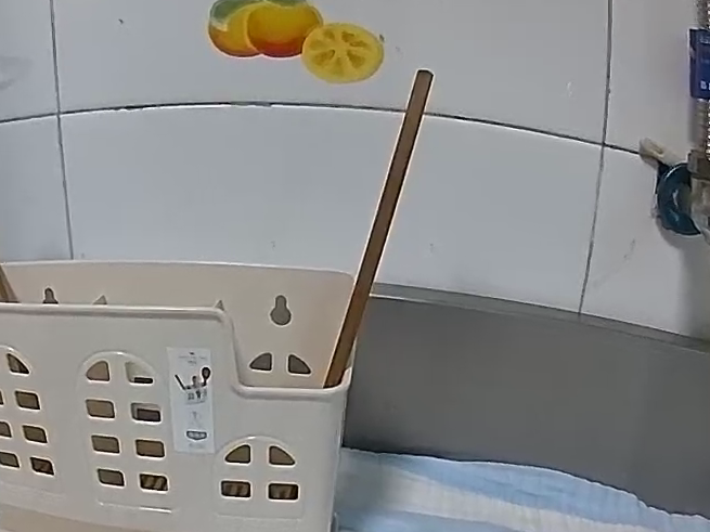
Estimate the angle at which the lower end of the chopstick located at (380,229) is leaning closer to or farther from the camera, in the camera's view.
1 degree farther from the camera
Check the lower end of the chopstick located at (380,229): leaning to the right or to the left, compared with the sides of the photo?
to the left
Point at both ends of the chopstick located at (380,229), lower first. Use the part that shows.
(330,389) and (425,70)
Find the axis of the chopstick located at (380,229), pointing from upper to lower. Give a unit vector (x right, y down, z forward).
x=-0.30, y=0.95, z=0.09
